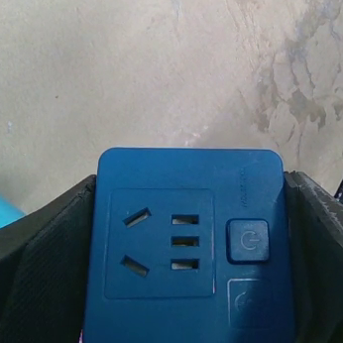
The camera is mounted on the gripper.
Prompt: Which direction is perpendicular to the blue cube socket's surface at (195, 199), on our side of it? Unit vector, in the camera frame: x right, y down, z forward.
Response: [0.01, -0.31, -0.95]

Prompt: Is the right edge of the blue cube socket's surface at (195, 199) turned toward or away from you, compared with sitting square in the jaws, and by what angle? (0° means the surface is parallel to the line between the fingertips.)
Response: away by 6°

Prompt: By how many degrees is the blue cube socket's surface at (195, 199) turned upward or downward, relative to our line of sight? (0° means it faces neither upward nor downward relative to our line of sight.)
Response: up by 15°

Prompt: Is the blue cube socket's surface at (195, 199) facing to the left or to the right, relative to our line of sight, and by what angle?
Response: right by 4°

